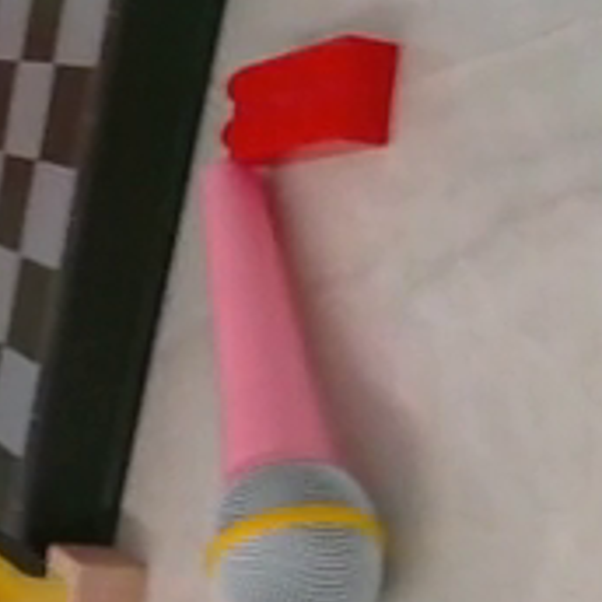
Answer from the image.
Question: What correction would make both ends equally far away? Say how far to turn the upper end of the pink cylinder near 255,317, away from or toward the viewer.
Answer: Turn it 40 degrees toward the viewer

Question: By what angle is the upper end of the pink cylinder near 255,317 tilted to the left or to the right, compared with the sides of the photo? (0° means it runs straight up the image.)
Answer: 9 degrees left

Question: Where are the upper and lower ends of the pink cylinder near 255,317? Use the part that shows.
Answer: 229,159 and 279,473

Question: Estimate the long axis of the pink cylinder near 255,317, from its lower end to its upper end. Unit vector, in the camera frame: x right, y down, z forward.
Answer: x=-0.15, y=-0.75, z=0.64

